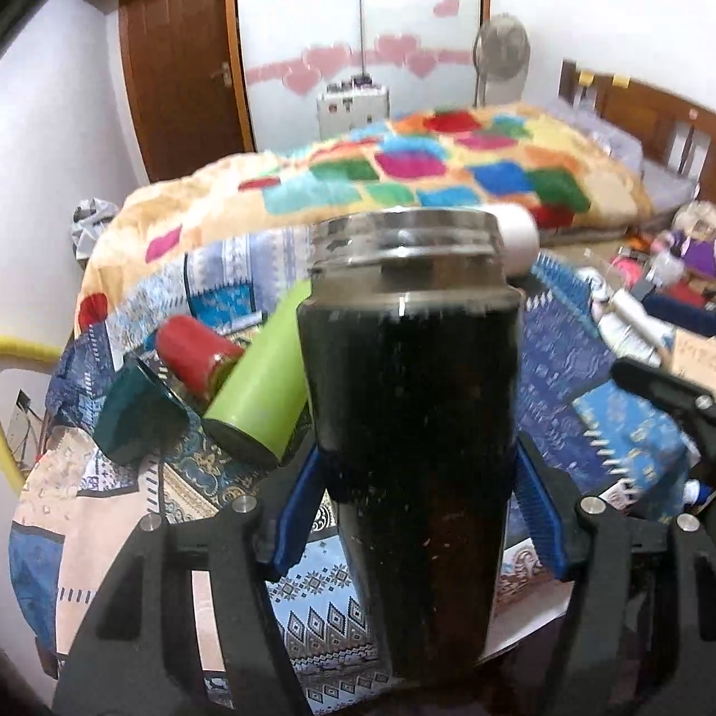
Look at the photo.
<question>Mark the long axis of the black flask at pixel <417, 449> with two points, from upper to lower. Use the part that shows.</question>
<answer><403, 209> and <434, 681></answer>
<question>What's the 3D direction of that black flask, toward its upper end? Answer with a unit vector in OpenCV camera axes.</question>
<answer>x=-0.08, y=-0.98, z=-0.16</answer>
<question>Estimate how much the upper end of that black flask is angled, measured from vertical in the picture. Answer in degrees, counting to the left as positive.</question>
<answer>4</answer>
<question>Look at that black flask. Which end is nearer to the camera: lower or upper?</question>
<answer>Upper.</answer>
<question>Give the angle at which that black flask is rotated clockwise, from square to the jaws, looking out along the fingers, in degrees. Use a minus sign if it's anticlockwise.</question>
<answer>-4</answer>
